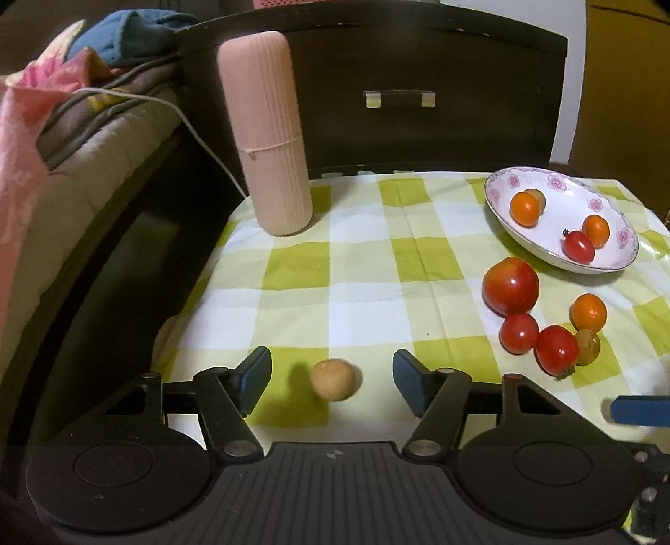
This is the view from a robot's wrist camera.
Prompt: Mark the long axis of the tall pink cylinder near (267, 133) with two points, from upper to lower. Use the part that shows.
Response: (249, 35) and (289, 234)

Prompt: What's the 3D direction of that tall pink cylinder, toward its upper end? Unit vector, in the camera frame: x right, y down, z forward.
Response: [-0.10, -0.74, -0.66]

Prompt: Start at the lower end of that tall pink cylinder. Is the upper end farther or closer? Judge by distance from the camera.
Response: Closer

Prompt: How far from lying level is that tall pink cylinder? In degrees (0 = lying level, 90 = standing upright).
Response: 88°

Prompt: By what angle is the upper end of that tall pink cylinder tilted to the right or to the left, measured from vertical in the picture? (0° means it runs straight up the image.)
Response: To the left by 11°

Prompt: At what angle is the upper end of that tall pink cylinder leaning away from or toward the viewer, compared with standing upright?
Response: Away from the viewer by 1°

